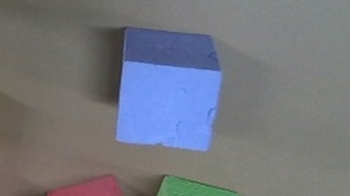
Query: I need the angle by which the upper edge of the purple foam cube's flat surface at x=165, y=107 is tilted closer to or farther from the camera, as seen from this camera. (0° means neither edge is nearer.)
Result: 29° closer
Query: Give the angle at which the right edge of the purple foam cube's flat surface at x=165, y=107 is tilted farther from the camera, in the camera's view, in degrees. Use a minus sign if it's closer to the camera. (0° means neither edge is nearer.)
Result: 1
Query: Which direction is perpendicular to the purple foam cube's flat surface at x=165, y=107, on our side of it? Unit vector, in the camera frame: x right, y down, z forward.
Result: [0.03, 0.48, -0.88]
